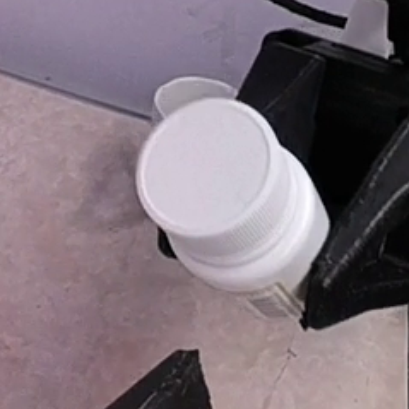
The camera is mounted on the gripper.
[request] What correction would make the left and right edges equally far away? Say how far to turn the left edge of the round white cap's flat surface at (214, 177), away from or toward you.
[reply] turn it 20 degrees toward me
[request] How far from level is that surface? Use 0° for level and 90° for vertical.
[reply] 35 degrees
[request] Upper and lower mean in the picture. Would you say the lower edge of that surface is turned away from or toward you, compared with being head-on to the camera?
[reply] toward
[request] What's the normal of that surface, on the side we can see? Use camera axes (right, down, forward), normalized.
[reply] (-0.34, -0.35, -0.87)
